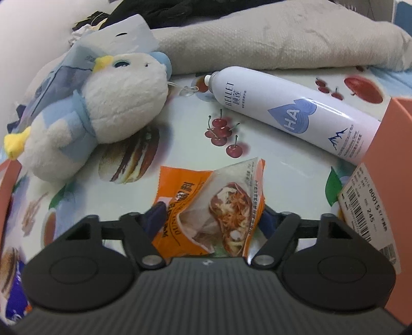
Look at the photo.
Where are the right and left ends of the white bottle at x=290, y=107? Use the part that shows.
x=370, y=148 and x=204, y=78
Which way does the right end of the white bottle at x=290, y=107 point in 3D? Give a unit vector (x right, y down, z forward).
x=0.81, y=0.44, z=-0.39
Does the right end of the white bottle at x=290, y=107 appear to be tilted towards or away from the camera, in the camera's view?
Towards
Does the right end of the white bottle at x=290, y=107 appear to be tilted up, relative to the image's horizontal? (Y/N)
N
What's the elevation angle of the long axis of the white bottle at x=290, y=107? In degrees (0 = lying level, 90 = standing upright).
2 degrees
